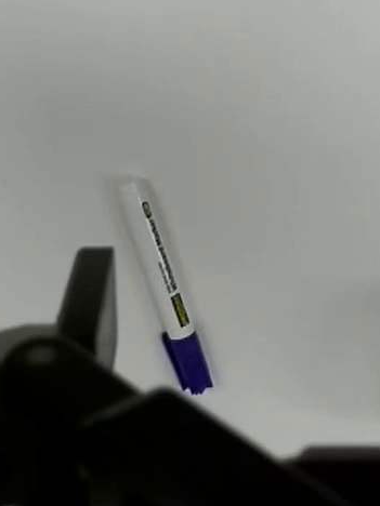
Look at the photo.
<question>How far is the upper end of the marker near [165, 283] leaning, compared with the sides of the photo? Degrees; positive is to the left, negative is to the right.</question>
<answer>17</answer>
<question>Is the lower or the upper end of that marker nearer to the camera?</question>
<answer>upper</answer>
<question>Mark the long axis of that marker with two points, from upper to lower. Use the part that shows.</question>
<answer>[132, 177] and [199, 393]</answer>
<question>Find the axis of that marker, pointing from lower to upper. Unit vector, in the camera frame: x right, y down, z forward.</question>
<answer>[-0.28, -0.92, -0.29]</answer>
